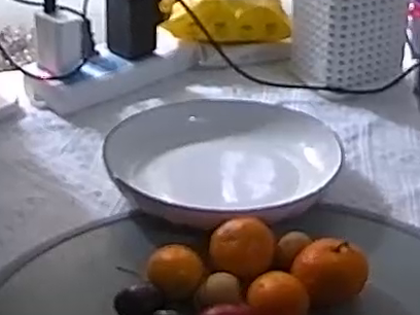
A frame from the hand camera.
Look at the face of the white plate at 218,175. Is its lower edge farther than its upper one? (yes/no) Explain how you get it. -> Normal (right, down, forward): x=0.03, y=-0.86, z=-0.52
Result: No.
